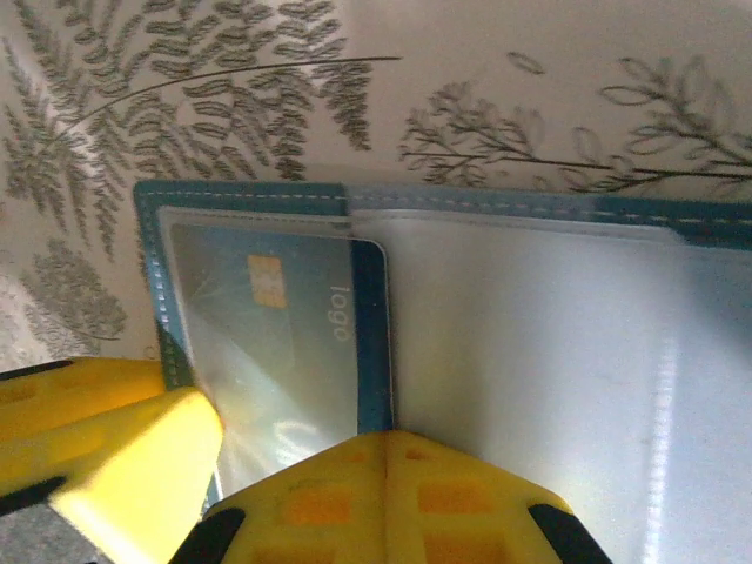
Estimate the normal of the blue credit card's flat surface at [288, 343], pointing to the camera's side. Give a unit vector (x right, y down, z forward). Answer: [-0.48, 0.27, -0.84]
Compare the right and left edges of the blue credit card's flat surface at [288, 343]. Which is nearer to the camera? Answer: The right edge.
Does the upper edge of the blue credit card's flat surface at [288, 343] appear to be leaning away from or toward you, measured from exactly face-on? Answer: Toward me.
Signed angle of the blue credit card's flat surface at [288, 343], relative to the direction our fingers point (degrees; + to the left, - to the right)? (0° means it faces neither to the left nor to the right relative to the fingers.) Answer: 29
